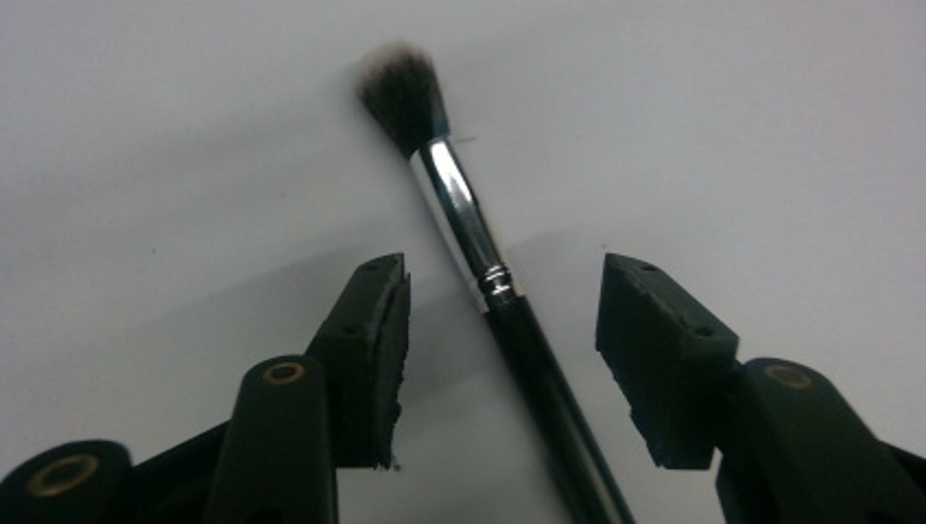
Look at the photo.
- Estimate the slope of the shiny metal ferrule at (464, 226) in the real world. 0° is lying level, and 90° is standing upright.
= 0 degrees
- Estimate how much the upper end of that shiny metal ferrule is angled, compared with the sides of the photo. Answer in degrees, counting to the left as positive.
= 25
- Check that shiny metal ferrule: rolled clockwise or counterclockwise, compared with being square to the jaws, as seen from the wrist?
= CCW
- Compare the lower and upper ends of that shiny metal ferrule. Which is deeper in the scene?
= upper
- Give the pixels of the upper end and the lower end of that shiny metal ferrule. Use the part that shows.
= (426, 145) and (501, 305)
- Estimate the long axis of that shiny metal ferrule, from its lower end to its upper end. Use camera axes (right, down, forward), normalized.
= [-0.42, -0.90, 0.14]
